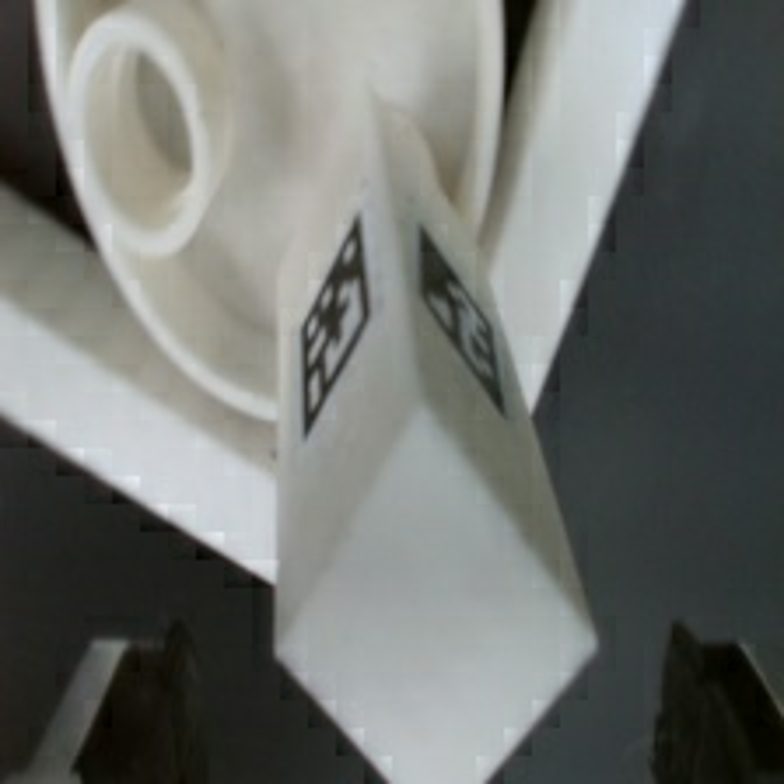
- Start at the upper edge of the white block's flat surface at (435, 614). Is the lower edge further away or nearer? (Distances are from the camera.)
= Further away.
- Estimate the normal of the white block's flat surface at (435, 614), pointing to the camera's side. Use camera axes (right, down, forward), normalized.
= [-0.06, 0.46, -0.89]
